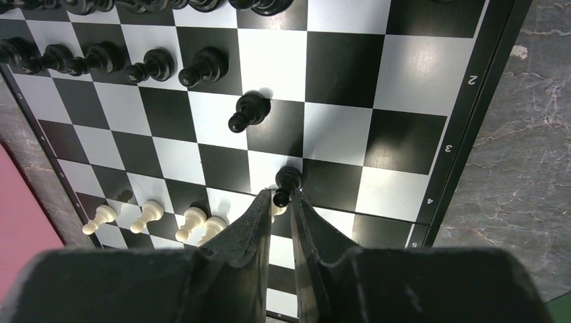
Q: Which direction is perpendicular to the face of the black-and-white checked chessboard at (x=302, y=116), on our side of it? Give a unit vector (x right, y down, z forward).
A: [-0.27, 0.53, -0.81]
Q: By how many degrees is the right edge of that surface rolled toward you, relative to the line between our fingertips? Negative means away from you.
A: 16
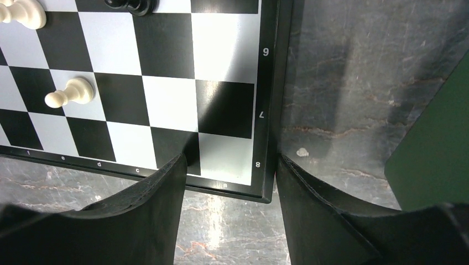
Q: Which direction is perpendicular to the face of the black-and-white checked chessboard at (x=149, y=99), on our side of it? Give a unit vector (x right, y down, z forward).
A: [-0.21, 0.43, -0.88]
